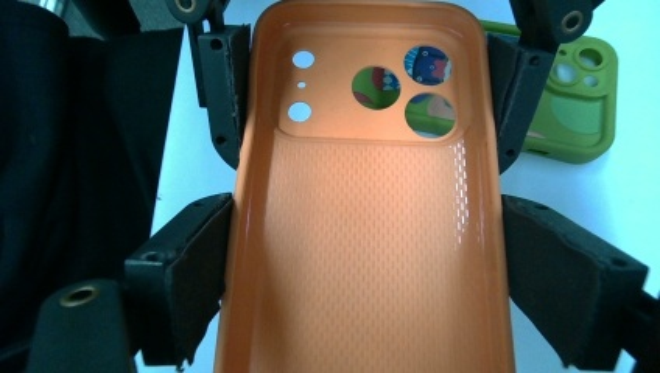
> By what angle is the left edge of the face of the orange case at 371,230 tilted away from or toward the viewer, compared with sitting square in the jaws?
3 deg away
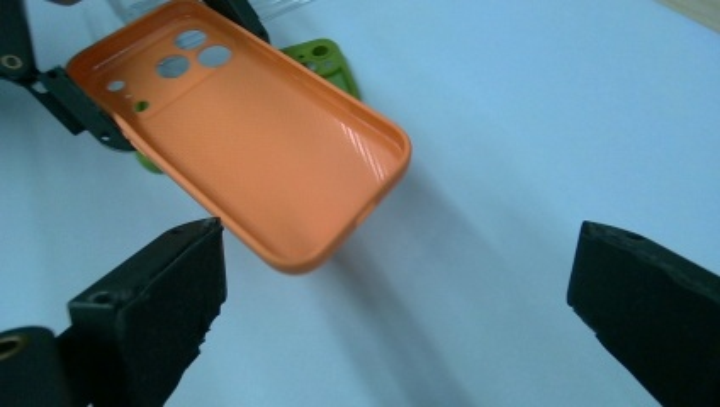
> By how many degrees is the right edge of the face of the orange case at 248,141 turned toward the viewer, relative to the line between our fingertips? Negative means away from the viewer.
2
